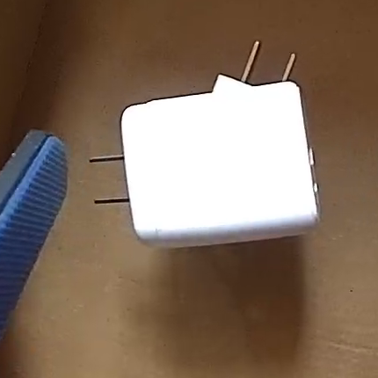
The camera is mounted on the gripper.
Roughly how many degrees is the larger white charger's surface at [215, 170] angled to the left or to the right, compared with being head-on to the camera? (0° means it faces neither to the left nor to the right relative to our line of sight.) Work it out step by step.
Normal (right, down, forward): x=-0.24, y=0.07, z=-0.97
Result: 11 degrees left.
